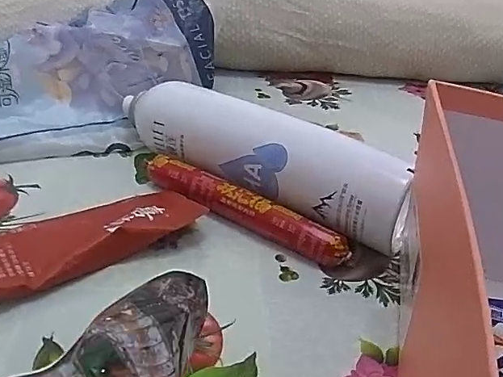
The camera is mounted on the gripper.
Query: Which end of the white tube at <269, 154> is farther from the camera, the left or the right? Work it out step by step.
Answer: Ends: left <124, 100>; right <409, 218>
Axis, right to left (right, down, forward): (-0.81, -0.36, 0.46)
Result: Left
